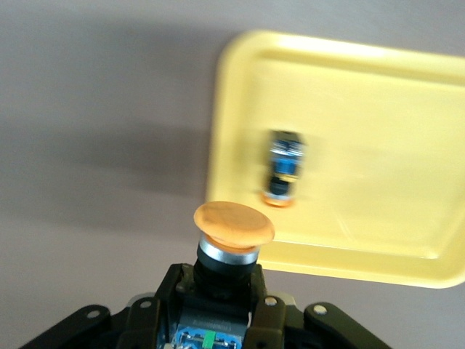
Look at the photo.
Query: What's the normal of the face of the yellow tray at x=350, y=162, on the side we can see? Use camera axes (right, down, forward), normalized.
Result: [-0.05, 0.47, -0.88]
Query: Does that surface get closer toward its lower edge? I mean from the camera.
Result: No.
